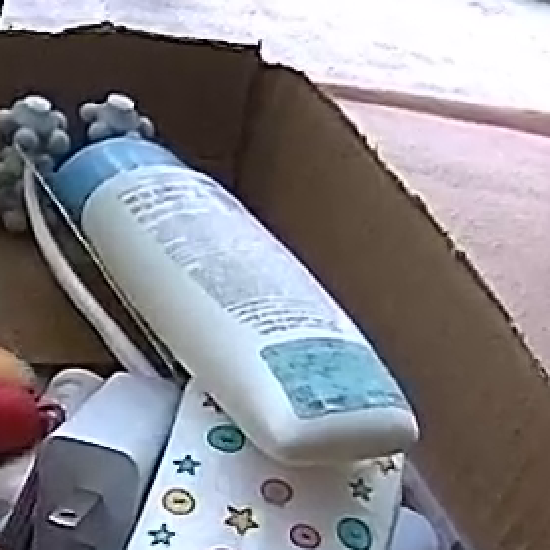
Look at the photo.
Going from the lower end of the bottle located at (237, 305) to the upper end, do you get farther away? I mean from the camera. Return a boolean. True
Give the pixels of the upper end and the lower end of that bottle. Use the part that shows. (74, 146) and (386, 477)
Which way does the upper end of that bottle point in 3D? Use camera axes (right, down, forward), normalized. (-0.50, -0.43, 0.75)
